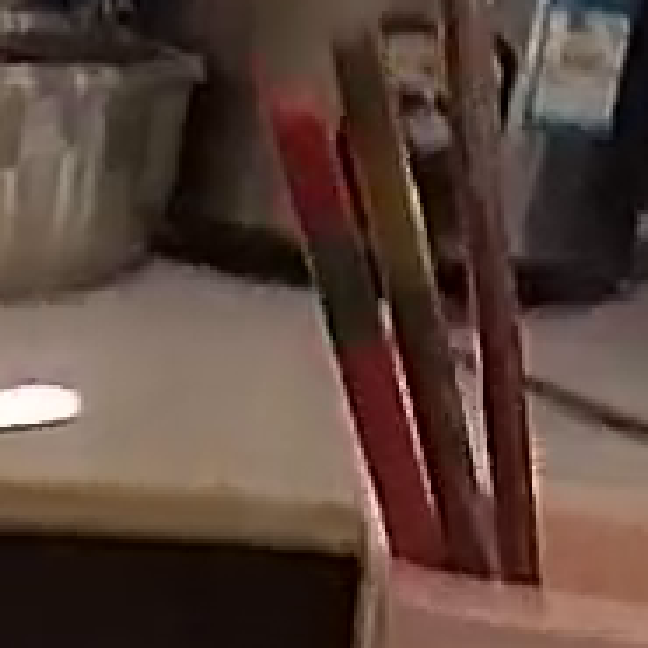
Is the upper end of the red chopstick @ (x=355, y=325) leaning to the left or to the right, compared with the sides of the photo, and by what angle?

15° left

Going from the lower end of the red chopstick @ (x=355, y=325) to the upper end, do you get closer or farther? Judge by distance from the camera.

Closer

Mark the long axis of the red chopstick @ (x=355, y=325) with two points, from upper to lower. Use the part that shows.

(x=289, y=82) and (x=420, y=570)

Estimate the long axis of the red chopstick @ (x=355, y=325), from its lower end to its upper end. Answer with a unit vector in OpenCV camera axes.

x=-0.23, y=-0.85, z=-0.46

